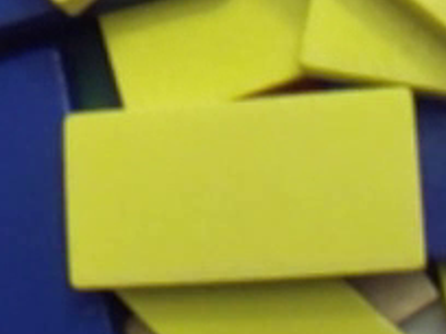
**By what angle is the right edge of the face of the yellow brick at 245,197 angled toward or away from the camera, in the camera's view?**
10 degrees toward

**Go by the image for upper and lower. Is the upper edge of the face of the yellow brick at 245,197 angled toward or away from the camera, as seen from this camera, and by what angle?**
6 degrees away

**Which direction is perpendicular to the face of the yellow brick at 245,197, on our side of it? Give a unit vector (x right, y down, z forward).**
(-0.19, -0.13, -0.97)

